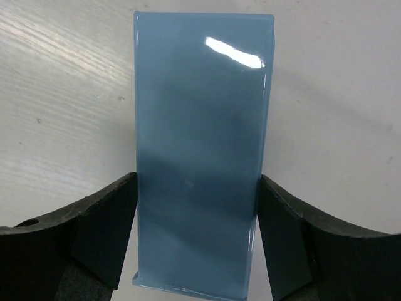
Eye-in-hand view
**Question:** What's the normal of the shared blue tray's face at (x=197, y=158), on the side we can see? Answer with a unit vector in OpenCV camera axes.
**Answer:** x=-0.14, y=0.21, z=-0.97

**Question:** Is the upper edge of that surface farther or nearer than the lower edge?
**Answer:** nearer

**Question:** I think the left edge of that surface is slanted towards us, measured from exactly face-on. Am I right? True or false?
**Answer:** false

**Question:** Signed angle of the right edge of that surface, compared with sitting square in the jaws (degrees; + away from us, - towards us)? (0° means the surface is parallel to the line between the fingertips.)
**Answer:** -6

